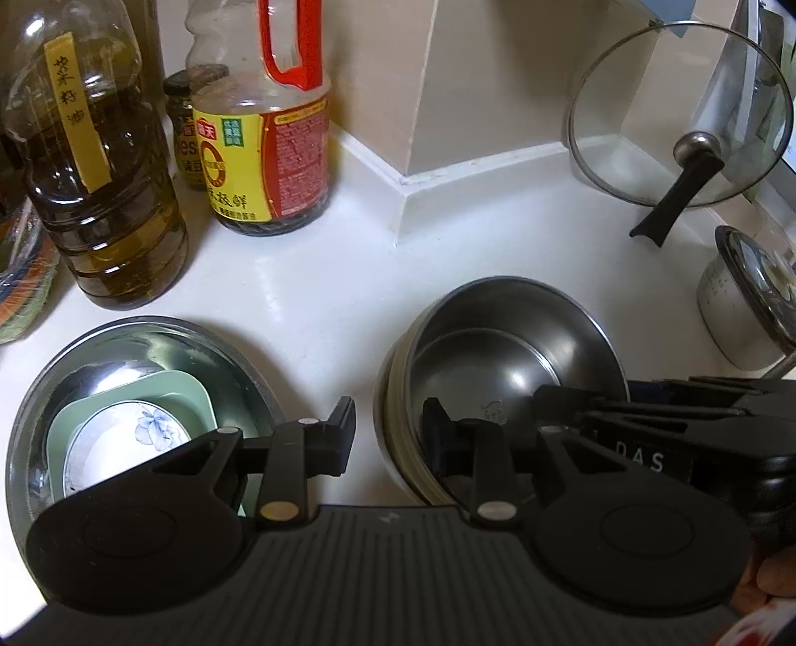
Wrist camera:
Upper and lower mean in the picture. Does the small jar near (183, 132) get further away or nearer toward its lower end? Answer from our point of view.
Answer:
Further away
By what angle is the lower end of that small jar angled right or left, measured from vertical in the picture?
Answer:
Right by 10 degrees
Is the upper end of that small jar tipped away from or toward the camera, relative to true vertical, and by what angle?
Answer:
Away from the camera by 3 degrees
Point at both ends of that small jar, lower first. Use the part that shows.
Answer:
(195, 193) and (174, 72)
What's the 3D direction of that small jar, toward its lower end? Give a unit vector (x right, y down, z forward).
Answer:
x=-0.14, y=0.60, z=0.79
